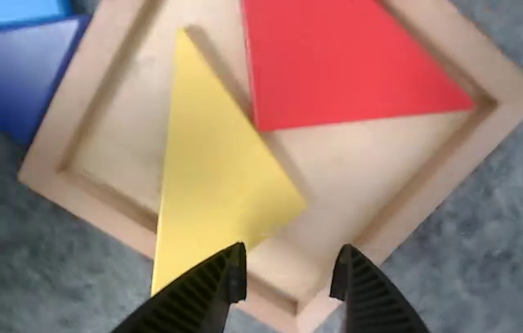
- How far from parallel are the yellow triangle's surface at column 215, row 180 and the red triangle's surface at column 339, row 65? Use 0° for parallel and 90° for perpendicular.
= 2°
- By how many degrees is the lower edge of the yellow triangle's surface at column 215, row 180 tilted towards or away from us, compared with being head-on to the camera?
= 19° away
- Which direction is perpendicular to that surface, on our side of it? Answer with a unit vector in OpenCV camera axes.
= [0.03, 0.29, -0.96]
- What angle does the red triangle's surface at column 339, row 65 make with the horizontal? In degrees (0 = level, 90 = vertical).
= 3°
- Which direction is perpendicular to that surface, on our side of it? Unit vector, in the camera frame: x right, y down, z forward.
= [0.00, 0.28, -0.96]
